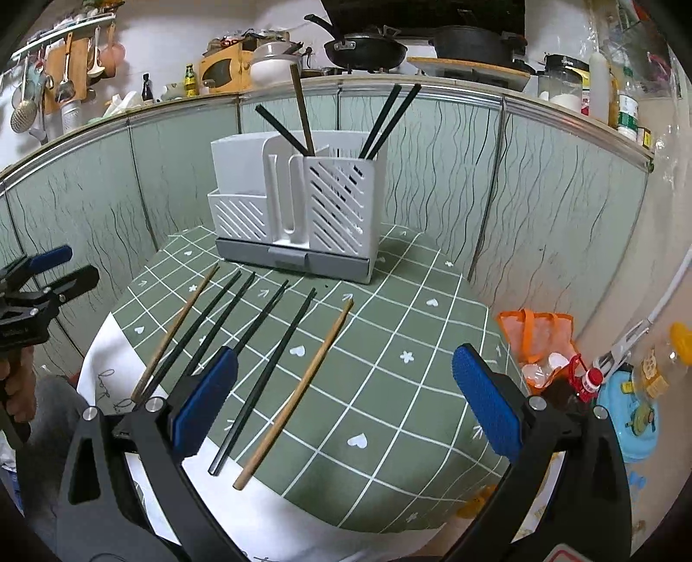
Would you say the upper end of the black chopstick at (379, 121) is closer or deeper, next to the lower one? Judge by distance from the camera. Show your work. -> Ends: upper (399, 84); lower (360, 159)
Axis, lower to upper (right, down, forward): x=0.31, y=-0.39, z=-0.86
Result: closer
